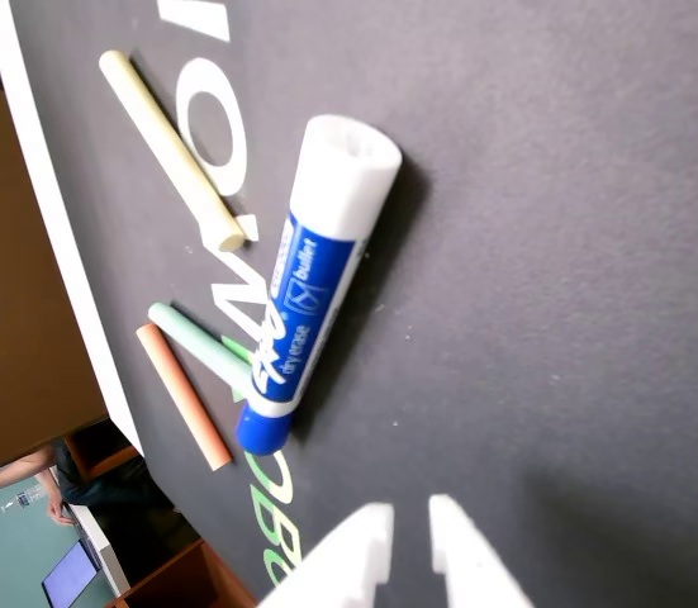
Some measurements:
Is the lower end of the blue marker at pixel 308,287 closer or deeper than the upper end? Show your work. Ends: lower 256,453; upper 358,121
Axis, upper to lower (right, down, forward): (-0.28, 0.69, 0.67)
Result: deeper
